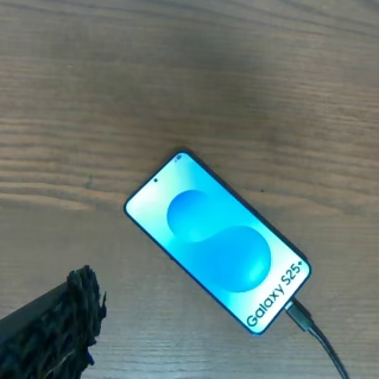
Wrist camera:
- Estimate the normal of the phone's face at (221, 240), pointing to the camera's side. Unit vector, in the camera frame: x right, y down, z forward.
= x=-0.05, y=-0.19, z=-0.98
